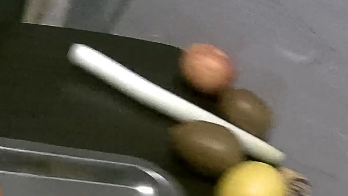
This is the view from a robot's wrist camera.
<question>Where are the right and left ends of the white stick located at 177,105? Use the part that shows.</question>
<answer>285,161 and 66,54</answer>
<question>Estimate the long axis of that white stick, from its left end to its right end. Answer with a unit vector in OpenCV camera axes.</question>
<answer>[0.90, 0.44, 0.08]</answer>
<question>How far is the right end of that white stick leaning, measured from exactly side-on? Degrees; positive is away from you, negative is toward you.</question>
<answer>6</answer>
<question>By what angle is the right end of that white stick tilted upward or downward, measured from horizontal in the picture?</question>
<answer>26° down</answer>
